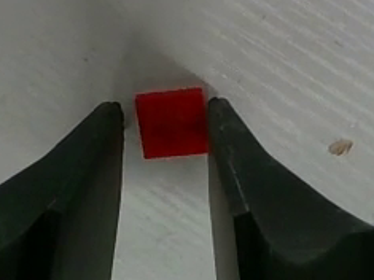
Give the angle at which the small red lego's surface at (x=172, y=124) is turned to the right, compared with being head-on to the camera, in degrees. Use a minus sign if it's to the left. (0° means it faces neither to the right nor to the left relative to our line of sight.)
-4
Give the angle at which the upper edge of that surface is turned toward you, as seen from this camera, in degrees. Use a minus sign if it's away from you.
24
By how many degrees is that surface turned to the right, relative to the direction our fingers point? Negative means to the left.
-3
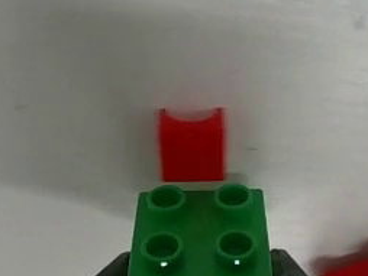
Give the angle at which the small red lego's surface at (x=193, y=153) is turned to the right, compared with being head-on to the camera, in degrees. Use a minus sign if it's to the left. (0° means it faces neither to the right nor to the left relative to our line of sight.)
-2
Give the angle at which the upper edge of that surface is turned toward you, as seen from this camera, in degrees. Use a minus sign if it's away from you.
31
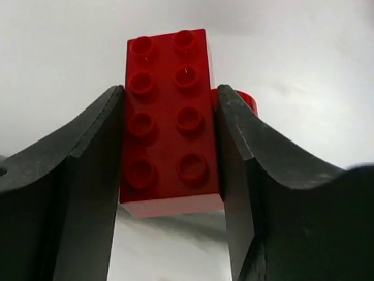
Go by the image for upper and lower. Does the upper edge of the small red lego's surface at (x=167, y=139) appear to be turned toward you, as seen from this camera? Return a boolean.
False
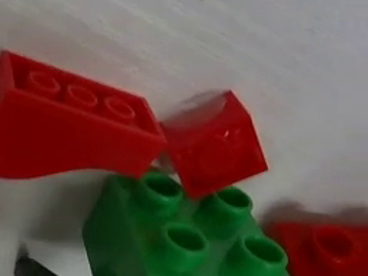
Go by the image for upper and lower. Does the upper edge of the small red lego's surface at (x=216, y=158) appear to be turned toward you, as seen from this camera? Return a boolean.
True
